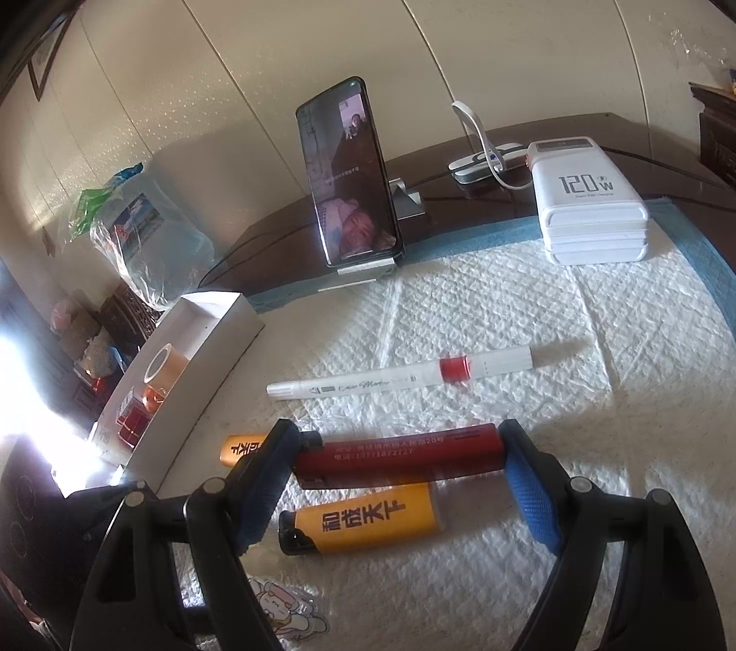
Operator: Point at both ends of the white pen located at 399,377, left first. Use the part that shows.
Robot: 266,393 and 532,355
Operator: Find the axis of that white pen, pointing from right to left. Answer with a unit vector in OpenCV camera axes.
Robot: (-0.86, 0.20, 0.47)
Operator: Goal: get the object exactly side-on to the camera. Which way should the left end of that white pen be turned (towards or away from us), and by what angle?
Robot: Turn it 29° towards us
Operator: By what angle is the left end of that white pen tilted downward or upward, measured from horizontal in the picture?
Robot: 8° downward
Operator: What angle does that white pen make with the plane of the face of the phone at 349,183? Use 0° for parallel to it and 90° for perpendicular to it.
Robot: 7°
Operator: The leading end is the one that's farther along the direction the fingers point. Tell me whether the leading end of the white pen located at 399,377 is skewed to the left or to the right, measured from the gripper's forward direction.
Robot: To the left
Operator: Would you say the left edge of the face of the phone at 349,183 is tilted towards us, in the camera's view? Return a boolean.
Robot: False
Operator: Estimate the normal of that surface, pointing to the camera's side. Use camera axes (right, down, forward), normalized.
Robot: (-0.51, 0.32, -0.80)
